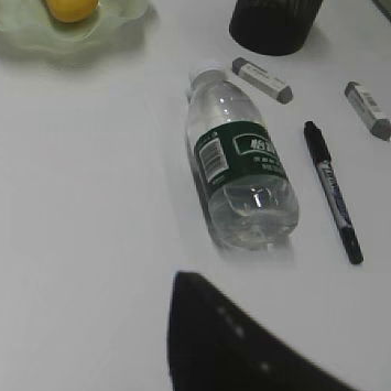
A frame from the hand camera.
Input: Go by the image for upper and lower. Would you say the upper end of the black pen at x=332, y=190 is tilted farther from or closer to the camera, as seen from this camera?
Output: farther
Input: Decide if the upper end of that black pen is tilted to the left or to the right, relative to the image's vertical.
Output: left
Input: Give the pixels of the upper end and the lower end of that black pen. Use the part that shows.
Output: x=307, y=121 and x=358, y=263
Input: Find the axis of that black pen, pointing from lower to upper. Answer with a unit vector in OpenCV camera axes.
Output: x=-0.11, y=-0.80, z=0.59
